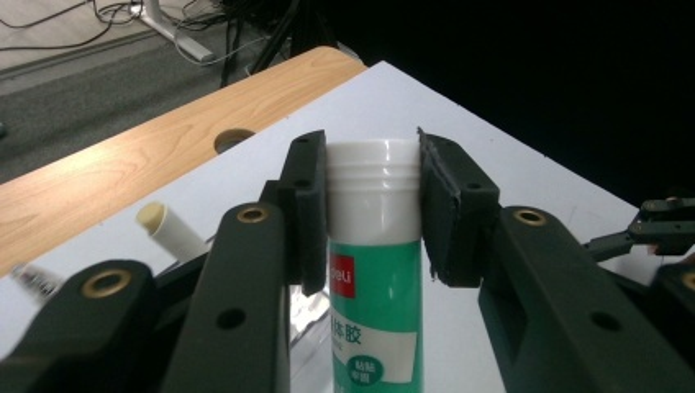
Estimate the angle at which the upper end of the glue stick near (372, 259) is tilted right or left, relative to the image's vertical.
1 degree left
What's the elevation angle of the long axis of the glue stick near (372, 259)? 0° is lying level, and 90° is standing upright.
41 degrees
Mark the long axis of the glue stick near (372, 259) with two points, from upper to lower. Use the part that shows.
(369, 140) and (375, 392)
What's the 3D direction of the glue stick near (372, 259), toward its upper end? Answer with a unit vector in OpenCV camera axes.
(-0.03, -1.00, 0.00)
